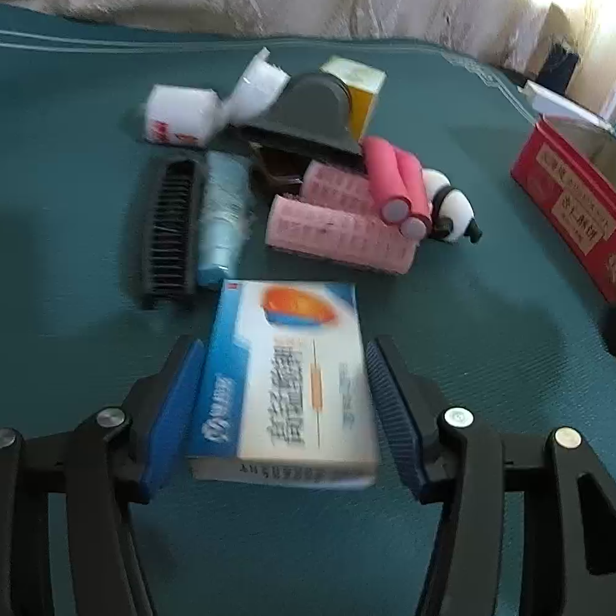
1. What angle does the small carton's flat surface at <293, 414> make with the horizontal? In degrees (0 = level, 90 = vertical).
6°.
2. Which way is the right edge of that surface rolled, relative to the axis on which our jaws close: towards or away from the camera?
Away from the camera.
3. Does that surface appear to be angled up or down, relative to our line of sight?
Up.
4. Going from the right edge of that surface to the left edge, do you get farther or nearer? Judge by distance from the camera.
Nearer.
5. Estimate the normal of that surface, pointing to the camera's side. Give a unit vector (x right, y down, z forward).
(0.22, -0.61, -0.76)
